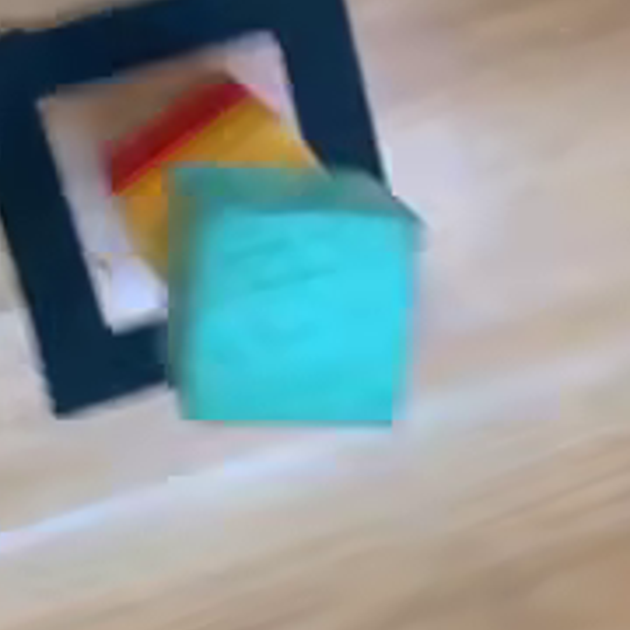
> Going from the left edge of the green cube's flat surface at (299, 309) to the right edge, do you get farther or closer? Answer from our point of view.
Farther
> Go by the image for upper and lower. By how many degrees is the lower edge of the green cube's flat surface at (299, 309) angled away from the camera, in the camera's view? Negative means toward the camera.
17
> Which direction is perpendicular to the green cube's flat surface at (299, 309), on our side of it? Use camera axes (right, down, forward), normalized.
x=0.21, y=0.29, z=-0.93
